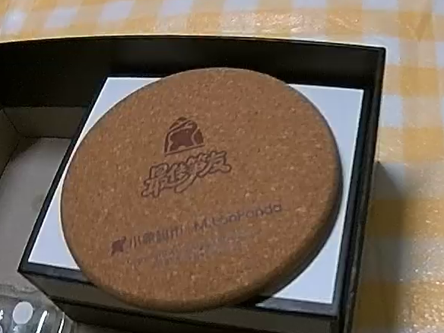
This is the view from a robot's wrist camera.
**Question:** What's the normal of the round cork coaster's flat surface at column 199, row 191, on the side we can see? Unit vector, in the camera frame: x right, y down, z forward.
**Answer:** x=-0.20, y=-0.58, z=-0.79

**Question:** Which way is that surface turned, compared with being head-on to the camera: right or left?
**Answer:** Left

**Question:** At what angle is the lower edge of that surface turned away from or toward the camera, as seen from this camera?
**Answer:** 34 degrees toward

